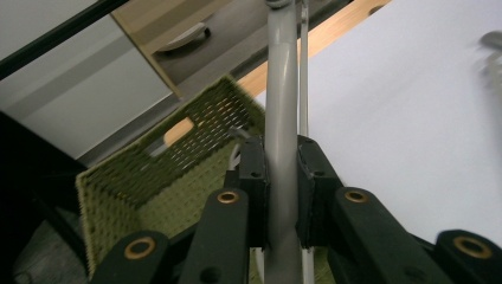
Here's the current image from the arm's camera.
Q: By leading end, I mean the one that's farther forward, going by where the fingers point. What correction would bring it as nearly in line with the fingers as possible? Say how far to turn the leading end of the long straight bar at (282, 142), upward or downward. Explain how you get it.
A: Ends: upper (281, 2); lower (283, 283)
Axis, lower to upper (right, down, forward): [0.03, -0.95, 0.30]
Fingers: [0.00, -0.30, 0.95]
Result: Turn it downward by 55°
